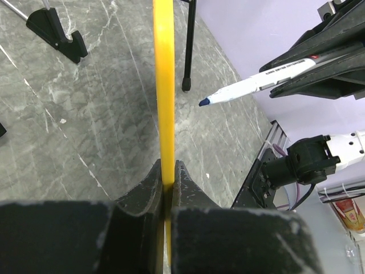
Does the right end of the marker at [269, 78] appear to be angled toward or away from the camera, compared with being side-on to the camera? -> Away
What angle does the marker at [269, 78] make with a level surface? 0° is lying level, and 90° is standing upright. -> 35 deg
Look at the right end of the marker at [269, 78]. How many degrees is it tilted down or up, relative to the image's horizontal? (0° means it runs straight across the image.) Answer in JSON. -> {"direction": "up", "degrees": 21}
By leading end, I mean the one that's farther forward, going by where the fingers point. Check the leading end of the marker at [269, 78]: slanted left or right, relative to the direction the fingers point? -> Right
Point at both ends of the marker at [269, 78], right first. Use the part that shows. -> [364, 42] and [198, 104]
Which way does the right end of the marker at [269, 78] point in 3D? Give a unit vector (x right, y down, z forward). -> (0.89, -0.37, 0.27)
